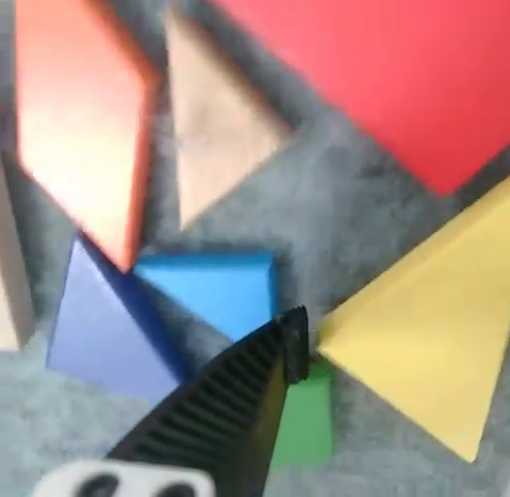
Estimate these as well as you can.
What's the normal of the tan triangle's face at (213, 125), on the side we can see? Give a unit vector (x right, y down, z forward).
[-0.22, 0.48, -0.85]

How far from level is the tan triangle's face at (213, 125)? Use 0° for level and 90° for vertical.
1°.

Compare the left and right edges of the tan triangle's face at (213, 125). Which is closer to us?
The right edge.

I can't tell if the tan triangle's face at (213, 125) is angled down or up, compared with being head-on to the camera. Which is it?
Down.

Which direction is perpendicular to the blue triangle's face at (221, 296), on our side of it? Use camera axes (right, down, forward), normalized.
[-0.21, 0.47, -0.86]

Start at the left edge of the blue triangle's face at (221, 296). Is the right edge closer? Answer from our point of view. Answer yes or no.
Yes.

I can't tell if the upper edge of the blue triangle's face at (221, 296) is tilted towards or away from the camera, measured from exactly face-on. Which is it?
Towards the camera.

